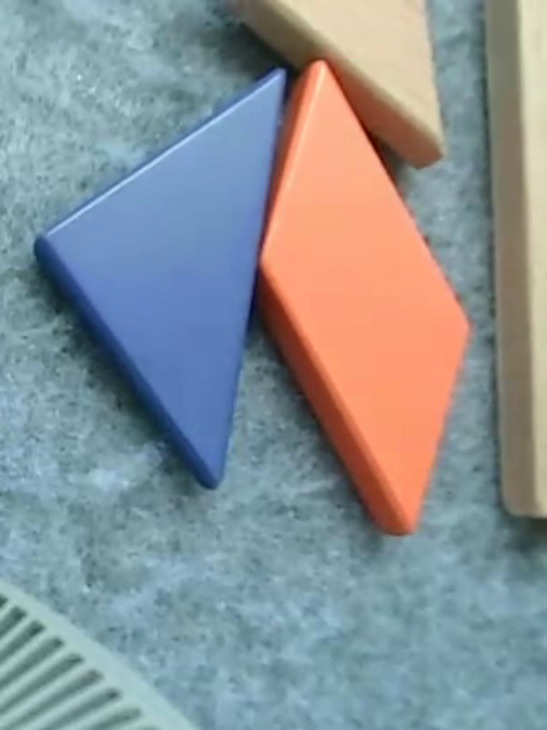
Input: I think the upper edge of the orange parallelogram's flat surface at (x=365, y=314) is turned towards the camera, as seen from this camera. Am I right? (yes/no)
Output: No.
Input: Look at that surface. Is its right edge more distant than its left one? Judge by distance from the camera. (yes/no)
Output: Yes.
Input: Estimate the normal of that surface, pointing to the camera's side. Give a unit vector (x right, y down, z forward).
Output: (0.42, -0.11, -0.90)
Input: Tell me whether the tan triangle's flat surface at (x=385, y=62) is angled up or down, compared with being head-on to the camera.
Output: Up.
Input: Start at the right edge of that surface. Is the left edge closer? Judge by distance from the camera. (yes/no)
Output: Yes.
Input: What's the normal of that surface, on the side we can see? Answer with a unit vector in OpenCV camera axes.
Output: (0.44, -0.10, -0.89)
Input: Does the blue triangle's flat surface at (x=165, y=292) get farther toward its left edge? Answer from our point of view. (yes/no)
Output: No.
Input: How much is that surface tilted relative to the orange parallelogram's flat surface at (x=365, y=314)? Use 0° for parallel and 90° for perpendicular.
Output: 2 deg.
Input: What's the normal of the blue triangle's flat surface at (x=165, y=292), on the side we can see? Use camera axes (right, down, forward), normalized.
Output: (0.42, -0.06, -0.90)
